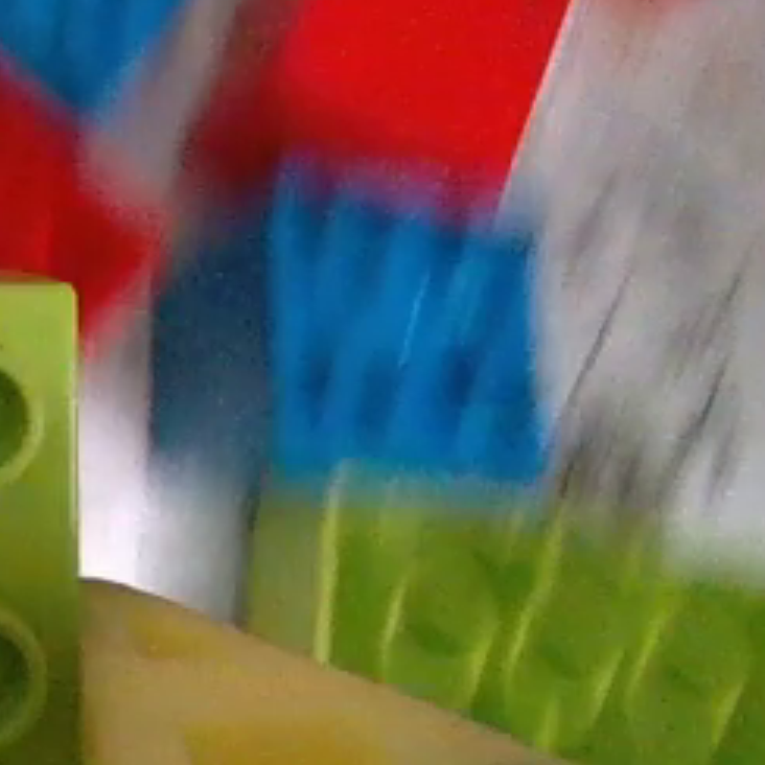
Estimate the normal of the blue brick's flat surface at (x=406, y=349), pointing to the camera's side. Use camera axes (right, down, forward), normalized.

(0.50, -0.13, -0.86)

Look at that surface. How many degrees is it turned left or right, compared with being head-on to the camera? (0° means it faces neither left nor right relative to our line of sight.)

right by 31°

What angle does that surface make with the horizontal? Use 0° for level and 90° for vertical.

1°

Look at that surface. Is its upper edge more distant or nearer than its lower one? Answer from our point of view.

more distant

